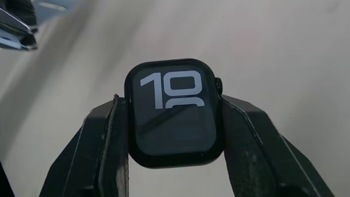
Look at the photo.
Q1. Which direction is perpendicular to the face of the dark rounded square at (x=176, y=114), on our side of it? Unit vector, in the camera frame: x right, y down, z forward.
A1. x=0.06, y=-0.40, z=-0.91

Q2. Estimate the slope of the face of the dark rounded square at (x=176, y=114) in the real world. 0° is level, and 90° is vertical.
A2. 33°

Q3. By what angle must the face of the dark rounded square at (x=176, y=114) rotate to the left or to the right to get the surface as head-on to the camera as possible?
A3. turn it 4° left

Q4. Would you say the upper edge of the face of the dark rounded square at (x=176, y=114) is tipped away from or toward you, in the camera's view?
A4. away

